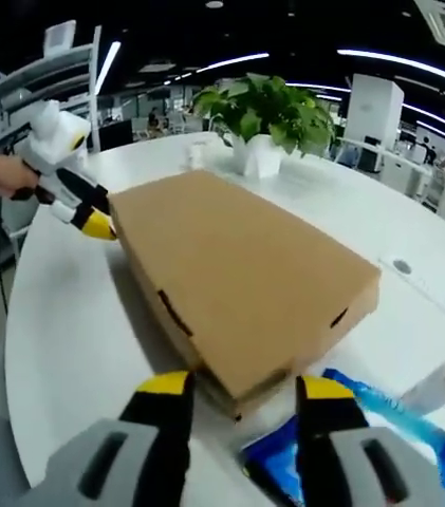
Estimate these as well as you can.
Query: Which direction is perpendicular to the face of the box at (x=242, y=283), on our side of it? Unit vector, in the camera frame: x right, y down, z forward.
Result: [-0.03, -0.78, -0.62]
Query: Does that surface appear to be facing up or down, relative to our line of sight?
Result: Up.
